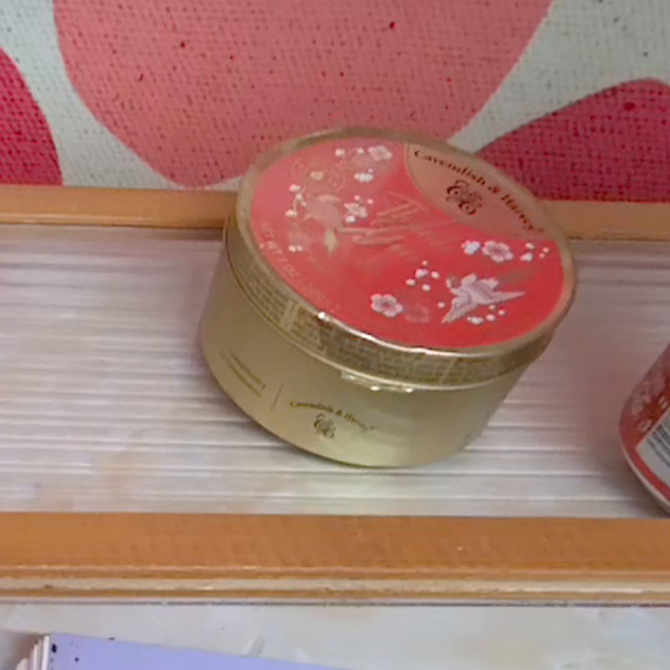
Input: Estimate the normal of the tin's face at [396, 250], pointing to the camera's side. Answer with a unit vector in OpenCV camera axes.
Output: x=0.32, y=-0.76, z=-0.57
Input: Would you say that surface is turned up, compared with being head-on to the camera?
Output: yes
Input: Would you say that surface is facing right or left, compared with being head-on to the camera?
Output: right
